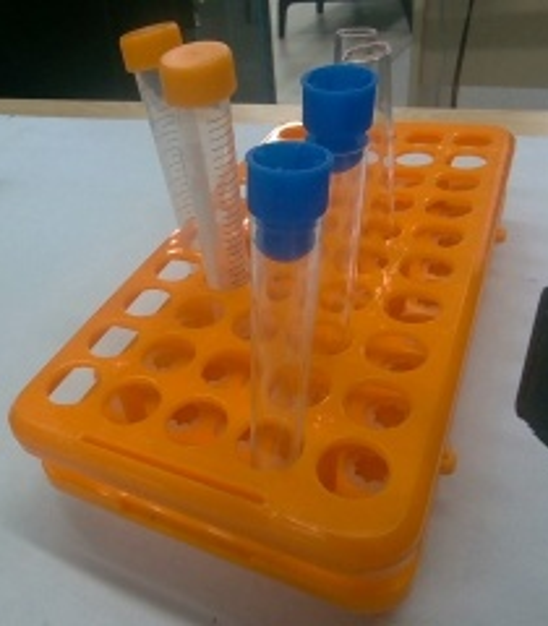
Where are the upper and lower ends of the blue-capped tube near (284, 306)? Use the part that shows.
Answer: (290, 142) and (278, 469)
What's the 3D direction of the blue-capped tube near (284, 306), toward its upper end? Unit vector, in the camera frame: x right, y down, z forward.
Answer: (0.02, -0.77, -0.63)
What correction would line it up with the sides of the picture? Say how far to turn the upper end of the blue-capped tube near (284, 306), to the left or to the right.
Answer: Turn it 2° to the left.
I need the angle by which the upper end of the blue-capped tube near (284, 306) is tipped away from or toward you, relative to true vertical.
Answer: 1° toward me.
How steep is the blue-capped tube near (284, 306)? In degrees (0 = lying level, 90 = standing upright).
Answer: 85°.
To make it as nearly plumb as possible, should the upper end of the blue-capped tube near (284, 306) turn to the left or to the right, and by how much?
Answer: Turn it 5° to the left.
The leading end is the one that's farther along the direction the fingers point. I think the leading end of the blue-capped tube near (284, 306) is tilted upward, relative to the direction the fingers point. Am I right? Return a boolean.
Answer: False
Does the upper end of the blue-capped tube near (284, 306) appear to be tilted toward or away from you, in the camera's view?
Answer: Toward me.
